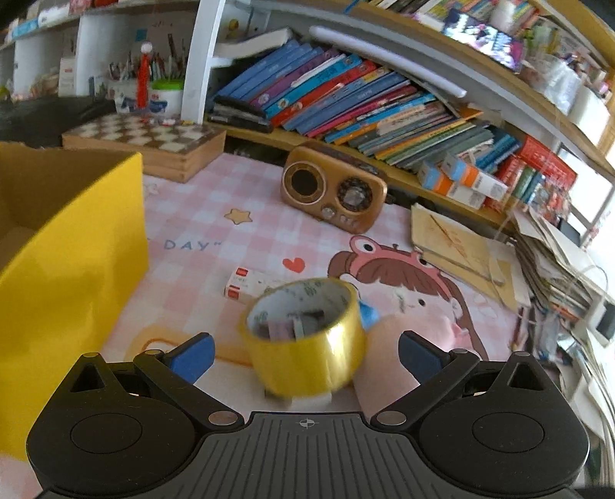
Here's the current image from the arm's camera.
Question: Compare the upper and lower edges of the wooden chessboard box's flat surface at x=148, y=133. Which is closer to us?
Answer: Lower

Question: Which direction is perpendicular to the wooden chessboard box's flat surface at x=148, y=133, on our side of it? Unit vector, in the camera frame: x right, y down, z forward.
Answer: (0.26, -0.74, -0.62)

